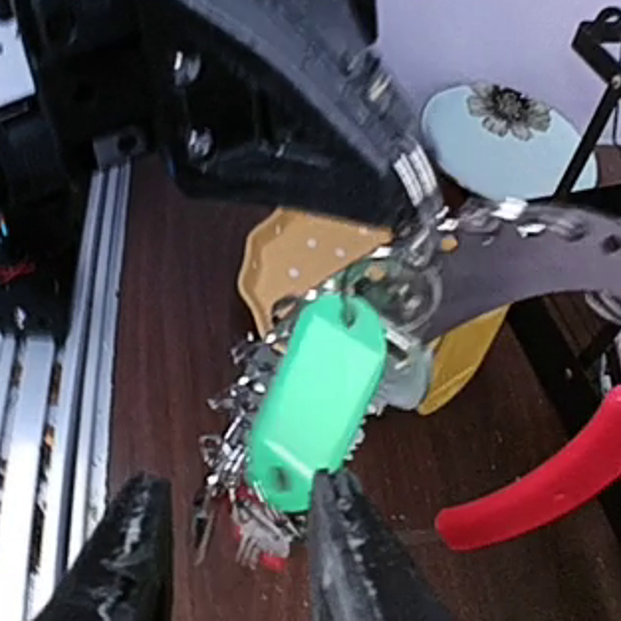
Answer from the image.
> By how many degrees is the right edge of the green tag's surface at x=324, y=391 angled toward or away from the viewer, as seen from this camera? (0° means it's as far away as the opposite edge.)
toward by 16 degrees
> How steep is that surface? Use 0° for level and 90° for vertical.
44 degrees
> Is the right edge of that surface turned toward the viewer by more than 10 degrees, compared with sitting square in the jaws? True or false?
true
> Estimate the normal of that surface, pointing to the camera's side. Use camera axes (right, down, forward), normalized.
x=-0.30, y=0.00, z=-0.95
